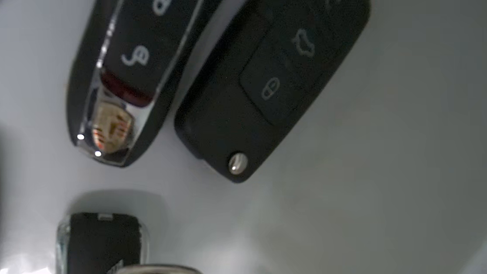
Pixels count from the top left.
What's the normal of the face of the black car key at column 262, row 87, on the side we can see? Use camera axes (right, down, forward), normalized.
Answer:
(0.42, 0.05, -0.91)
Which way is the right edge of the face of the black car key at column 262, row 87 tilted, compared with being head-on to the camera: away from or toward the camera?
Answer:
away from the camera
